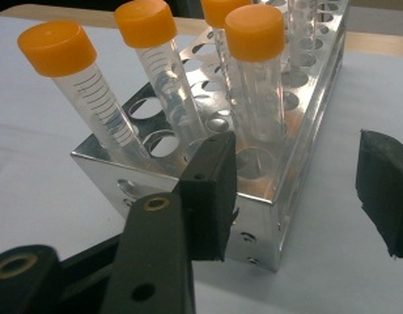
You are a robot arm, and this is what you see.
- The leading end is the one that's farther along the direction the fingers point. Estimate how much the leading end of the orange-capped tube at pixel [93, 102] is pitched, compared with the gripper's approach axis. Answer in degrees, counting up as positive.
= -55
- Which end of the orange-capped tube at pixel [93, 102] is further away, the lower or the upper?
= lower
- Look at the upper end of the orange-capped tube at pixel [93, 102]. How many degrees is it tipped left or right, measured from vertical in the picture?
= 34° left
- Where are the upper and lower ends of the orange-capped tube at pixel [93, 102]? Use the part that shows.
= [40, 23] and [135, 165]
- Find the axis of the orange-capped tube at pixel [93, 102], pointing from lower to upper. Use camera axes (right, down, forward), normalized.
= x=-0.20, y=-0.61, z=-0.77
